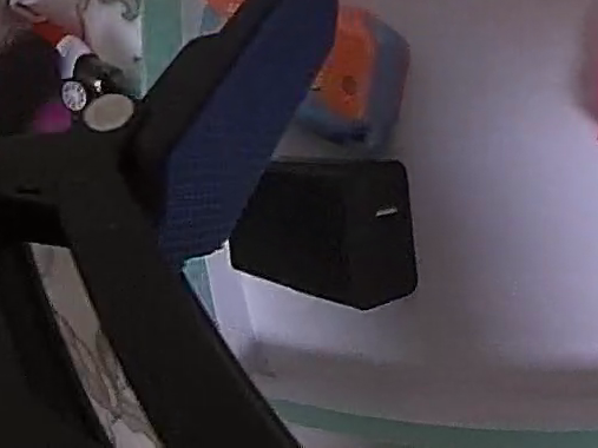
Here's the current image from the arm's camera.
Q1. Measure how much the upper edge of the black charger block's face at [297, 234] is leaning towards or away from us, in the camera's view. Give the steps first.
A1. Normal (right, down, forward): x=-0.70, y=0.12, z=-0.70
Result: 11° towards us.

